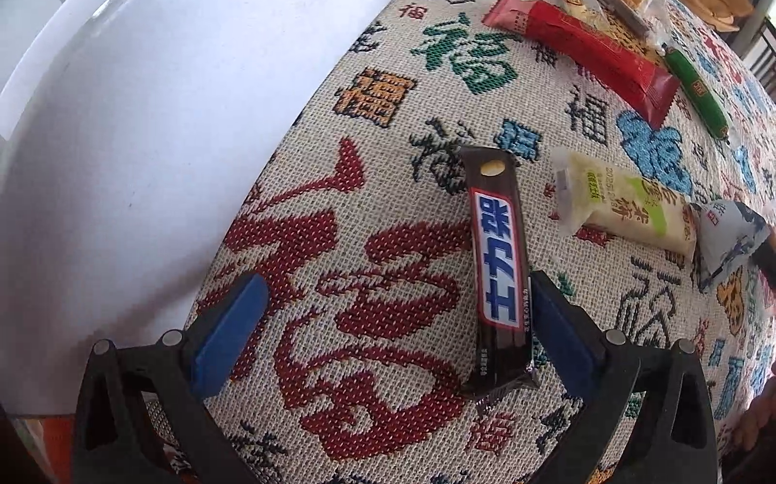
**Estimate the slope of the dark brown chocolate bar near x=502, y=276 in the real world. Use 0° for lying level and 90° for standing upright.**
0 degrees

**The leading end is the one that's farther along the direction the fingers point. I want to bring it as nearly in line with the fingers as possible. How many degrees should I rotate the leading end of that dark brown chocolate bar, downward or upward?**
turn it downward by 52 degrees

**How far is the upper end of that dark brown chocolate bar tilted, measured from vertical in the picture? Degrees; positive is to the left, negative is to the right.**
4

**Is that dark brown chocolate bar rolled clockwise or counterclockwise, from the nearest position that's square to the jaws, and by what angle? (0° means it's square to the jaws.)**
counterclockwise by 1 degree

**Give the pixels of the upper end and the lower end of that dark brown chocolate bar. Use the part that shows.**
x=484, y=143 and x=505, y=409

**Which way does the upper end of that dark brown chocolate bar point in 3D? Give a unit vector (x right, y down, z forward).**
x=-0.01, y=-0.98, z=0.21

